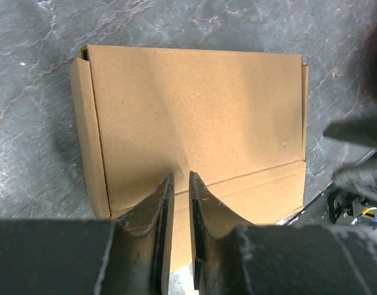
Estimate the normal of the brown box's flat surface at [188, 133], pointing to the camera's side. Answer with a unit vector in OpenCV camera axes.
(0.51, 0.12, -0.85)

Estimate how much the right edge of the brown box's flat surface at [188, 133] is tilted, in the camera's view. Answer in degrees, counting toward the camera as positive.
-31

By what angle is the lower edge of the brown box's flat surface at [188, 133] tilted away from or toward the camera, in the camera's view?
5° away from the camera

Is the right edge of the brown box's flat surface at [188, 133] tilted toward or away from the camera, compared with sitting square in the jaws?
Away from the camera

